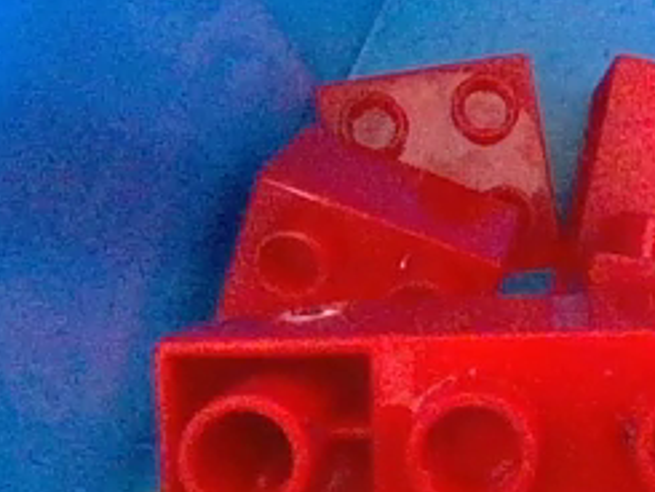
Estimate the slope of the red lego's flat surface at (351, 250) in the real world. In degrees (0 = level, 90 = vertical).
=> 3°
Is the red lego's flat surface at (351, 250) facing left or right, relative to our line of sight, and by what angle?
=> left by 6°
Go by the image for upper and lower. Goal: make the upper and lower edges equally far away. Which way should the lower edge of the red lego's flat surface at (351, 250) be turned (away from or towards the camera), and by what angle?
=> turn it towards the camera by 3°
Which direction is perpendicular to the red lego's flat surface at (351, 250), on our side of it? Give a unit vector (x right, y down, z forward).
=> [-0.13, 0.05, -0.99]
